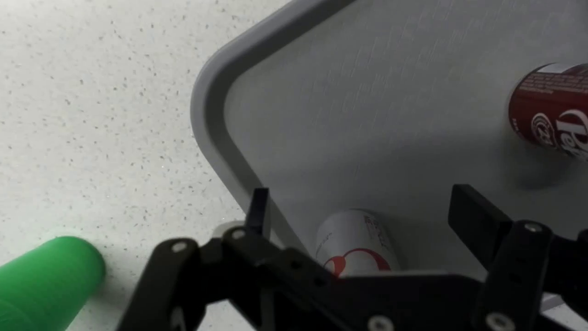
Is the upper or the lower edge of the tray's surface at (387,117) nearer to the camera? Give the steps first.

Normal (right, down, forward): [-0.05, 0.31, -0.95]
Result: The upper edge

